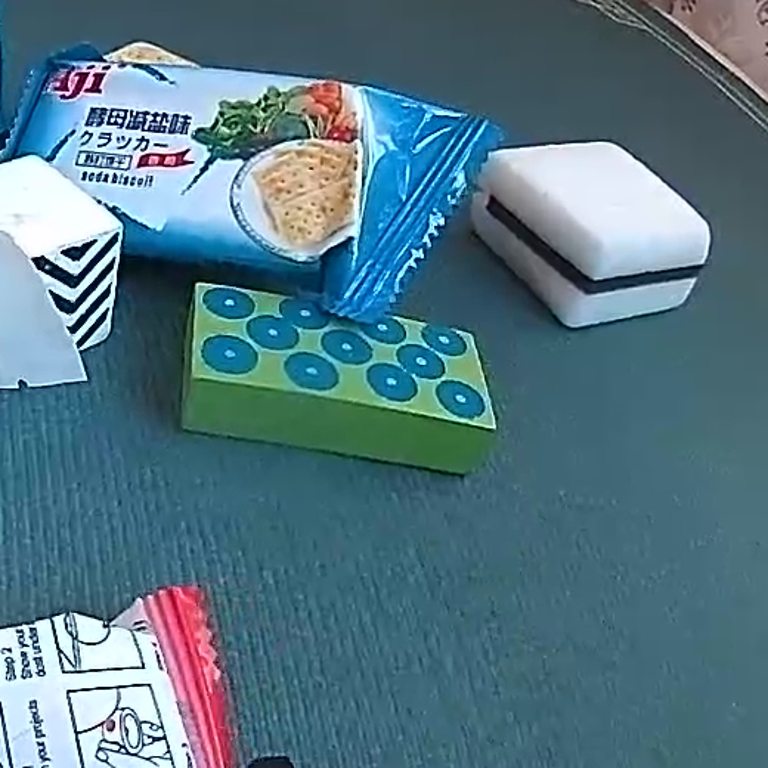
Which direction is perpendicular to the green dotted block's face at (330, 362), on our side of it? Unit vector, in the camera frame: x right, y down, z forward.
(0.31, -0.71, -0.63)
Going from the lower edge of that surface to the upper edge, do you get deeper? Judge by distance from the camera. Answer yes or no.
Yes
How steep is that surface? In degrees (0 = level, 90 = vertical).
0 deg
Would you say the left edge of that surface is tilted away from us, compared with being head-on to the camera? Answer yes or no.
No
